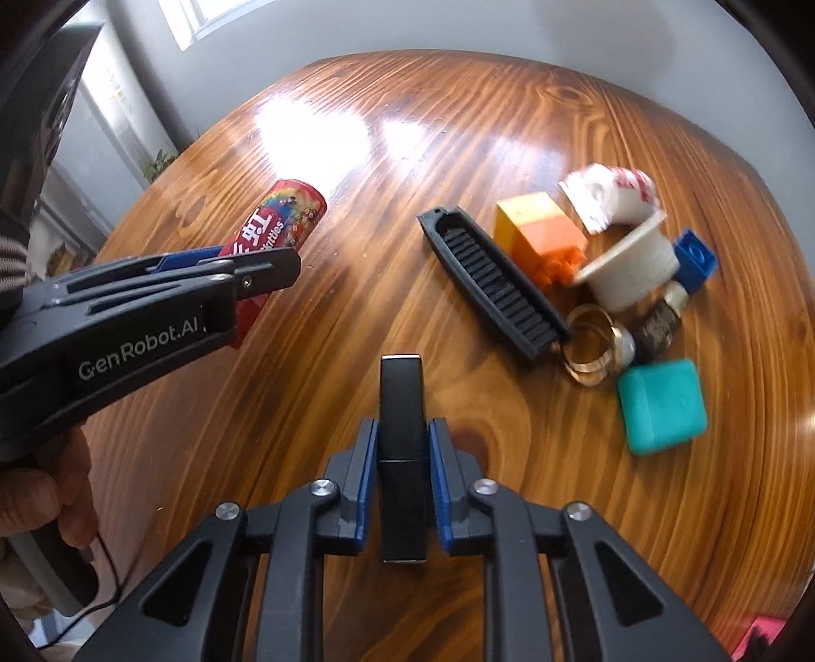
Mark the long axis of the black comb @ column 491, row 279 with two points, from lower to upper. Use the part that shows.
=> column 550, row 353 and column 426, row 209
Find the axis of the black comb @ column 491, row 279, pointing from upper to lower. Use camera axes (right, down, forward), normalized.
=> x=0.46, y=0.75, z=-0.49
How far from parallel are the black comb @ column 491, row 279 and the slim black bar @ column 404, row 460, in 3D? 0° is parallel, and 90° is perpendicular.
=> 26 degrees
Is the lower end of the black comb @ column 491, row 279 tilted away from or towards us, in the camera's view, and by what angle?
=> towards us by 30 degrees
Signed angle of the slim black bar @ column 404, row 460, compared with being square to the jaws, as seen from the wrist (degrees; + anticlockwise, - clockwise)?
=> 1
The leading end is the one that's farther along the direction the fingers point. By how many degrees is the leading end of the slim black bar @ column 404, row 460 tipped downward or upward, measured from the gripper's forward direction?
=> upward by 51 degrees
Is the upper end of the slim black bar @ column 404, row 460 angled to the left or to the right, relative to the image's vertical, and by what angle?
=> to the left by 1 degree
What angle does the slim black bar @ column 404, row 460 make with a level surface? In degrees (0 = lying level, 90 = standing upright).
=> 0 degrees
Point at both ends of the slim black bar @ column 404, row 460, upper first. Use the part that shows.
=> column 402, row 355 and column 405, row 563
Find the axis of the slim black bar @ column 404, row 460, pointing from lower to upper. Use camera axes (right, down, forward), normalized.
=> x=-0.02, y=-0.89, z=0.45
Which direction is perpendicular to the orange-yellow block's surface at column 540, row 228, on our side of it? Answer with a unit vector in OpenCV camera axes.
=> x=-0.13, y=-0.42, z=-0.90
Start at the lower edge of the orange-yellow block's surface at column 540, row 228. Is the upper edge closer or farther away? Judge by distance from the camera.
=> farther away
